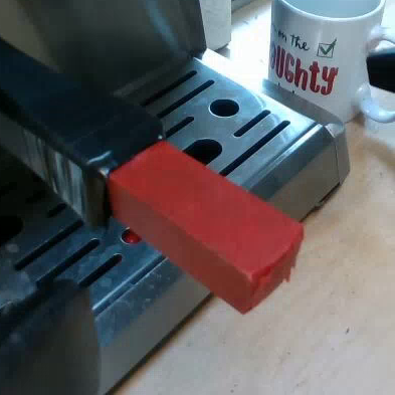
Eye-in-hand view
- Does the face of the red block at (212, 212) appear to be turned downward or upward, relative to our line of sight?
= upward
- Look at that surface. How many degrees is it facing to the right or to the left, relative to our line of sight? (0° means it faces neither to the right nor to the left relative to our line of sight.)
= 1° to the left
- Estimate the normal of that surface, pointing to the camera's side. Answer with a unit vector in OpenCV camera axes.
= [-0.02, -0.67, -0.74]
